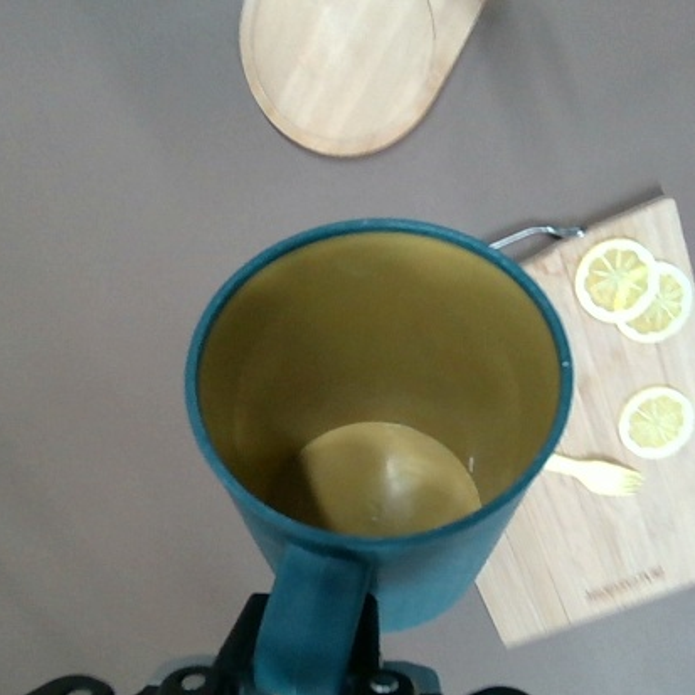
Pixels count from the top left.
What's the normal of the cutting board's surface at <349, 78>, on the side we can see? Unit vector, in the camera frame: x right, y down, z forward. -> (-0.02, 0.27, -0.96)
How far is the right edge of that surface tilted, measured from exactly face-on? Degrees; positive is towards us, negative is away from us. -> 1
